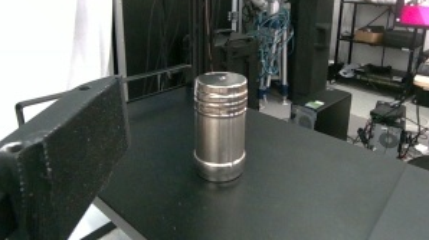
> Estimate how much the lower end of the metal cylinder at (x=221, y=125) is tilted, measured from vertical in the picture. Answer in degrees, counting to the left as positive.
-2
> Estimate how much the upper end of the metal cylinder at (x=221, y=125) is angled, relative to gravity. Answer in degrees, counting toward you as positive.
-1
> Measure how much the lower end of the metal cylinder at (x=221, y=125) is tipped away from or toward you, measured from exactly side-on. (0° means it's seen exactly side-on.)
26° away from me
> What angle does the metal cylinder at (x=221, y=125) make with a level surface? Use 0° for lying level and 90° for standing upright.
87°
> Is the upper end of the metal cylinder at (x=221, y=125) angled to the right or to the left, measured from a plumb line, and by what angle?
3° to the left
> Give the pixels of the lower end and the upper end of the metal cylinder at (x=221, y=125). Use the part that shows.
(x=223, y=181) and (x=218, y=72)
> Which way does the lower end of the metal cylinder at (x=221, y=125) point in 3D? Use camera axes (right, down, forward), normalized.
[0.05, 0.91, 0.40]
